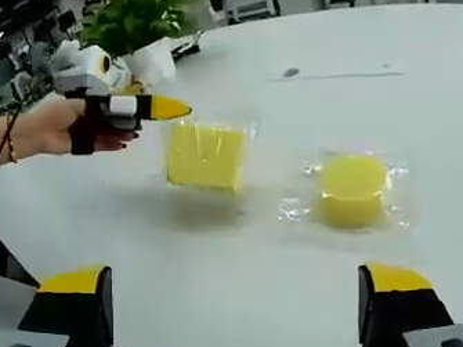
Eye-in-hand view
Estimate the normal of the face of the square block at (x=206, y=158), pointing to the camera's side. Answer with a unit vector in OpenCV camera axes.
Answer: x=-0.11, y=0.07, z=-0.99
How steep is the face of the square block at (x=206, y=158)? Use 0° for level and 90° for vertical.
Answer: 53 deg
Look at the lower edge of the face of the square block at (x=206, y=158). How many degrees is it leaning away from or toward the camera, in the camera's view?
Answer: away from the camera by 1 deg
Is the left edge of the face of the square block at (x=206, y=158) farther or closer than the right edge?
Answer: farther
